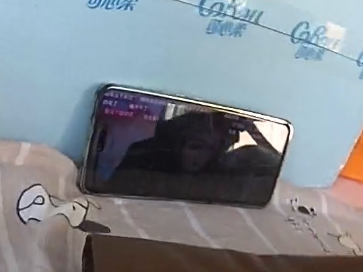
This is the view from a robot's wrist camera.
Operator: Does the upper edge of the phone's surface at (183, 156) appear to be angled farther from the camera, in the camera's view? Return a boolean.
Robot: false
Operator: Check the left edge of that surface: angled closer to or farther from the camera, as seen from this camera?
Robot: closer
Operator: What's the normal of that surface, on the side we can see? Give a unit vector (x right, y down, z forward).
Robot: (0.45, 0.20, -0.87)
